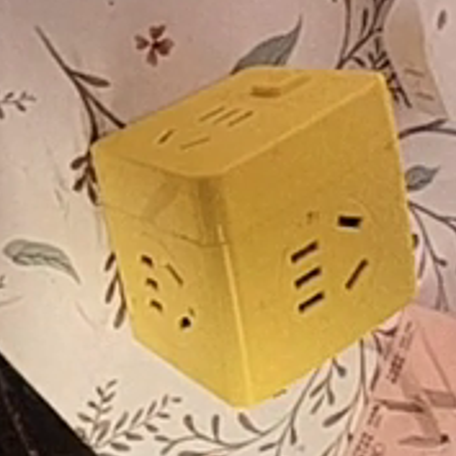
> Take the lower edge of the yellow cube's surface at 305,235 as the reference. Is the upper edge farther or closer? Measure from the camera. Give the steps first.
Normal (right, down, forward): (0.57, 0.19, -0.80)
Result: Closer.
